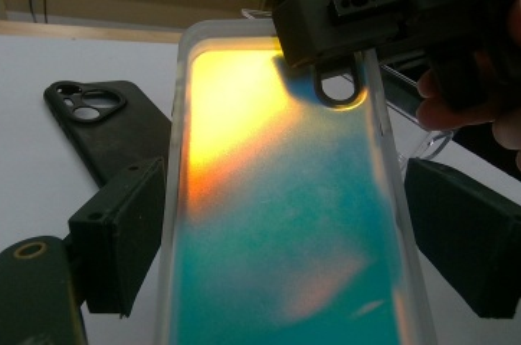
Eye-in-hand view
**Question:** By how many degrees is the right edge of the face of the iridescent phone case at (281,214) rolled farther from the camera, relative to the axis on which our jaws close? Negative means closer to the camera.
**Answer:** -4

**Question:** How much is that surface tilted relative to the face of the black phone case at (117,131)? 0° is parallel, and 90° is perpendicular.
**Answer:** 36°

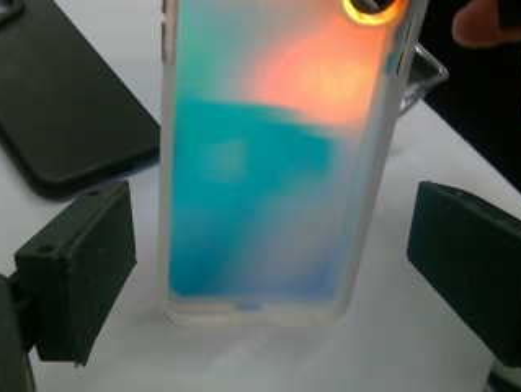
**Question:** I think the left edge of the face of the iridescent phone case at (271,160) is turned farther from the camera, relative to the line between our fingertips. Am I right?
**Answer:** nope

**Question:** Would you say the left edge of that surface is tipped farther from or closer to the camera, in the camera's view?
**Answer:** closer

